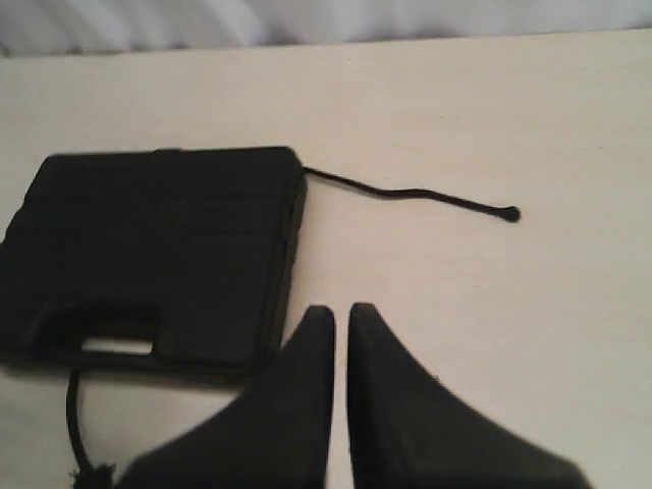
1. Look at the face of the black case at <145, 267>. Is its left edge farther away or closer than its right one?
Farther away.
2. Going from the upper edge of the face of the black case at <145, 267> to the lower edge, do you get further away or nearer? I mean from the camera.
Nearer.
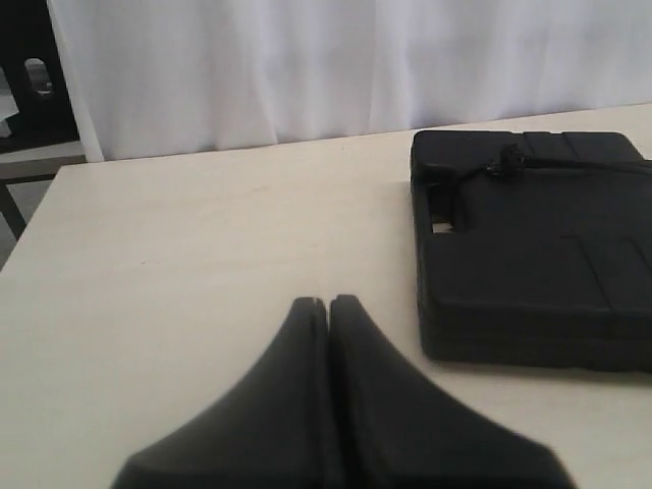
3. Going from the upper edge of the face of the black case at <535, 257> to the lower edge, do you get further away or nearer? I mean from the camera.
Nearer.
